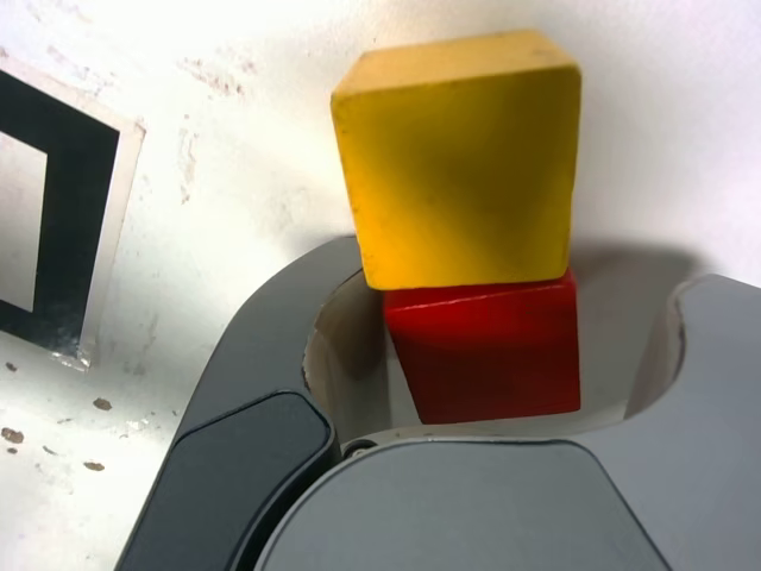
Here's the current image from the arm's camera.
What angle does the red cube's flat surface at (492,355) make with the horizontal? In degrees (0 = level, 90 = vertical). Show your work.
Normal (right, down, forward): (-0.08, 0.57, -0.82)
Up: (-0.10, 0.58, -0.81)
Result: 1°
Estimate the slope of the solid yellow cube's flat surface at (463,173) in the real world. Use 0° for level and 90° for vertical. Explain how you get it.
Normal (right, down, forward): (-0.08, 0.56, -0.82)
Up: (-0.10, 0.58, -0.81)
Result: 2°
